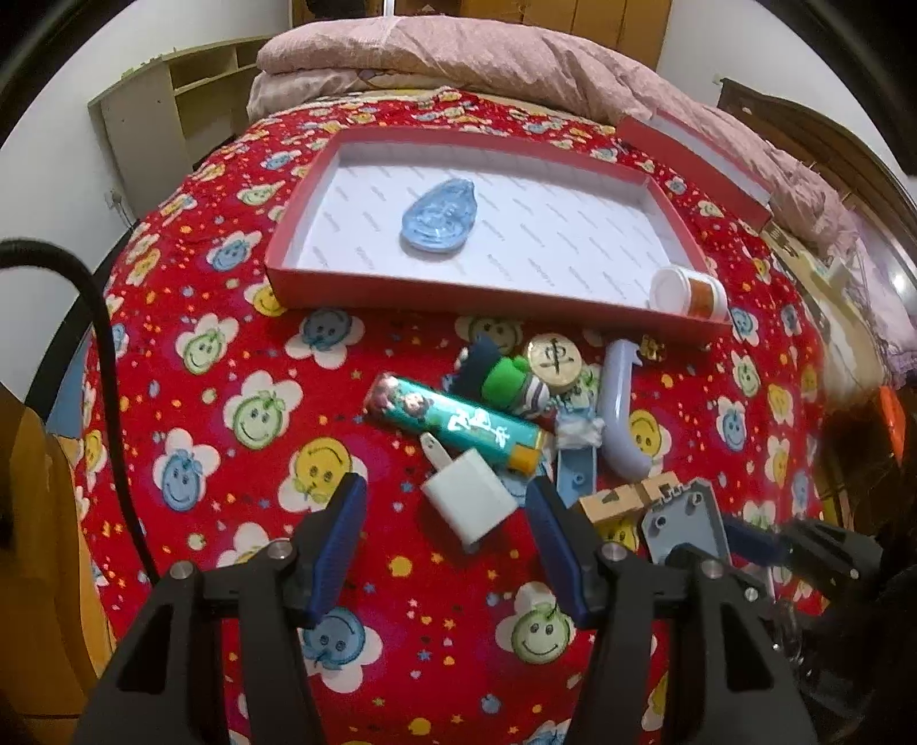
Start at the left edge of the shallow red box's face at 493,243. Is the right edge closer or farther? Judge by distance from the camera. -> Farther.
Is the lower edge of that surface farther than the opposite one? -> No.
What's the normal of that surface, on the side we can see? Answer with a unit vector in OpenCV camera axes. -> x=0.13, y=-0.45, z=-0.88
